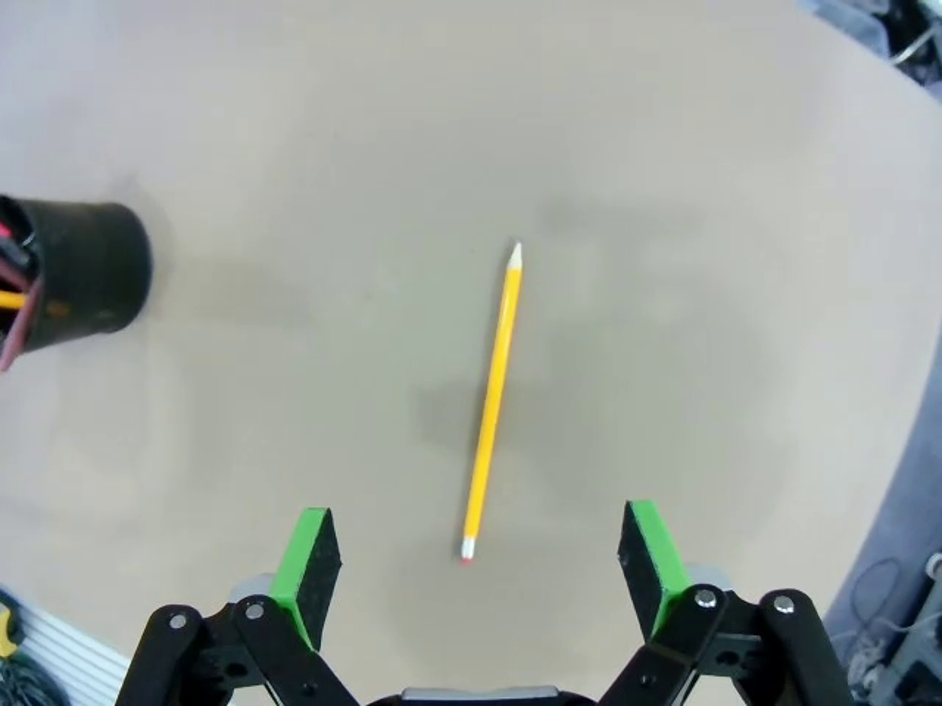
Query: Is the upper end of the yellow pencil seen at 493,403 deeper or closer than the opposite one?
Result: closer
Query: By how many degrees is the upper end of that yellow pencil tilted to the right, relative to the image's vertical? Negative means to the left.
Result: 10
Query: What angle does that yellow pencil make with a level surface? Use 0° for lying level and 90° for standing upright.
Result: 0 deg
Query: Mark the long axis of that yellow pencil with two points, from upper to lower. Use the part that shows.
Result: 519,243 and 465,562
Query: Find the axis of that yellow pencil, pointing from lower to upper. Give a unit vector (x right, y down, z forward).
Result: (0.15, -0.98, -0.16)
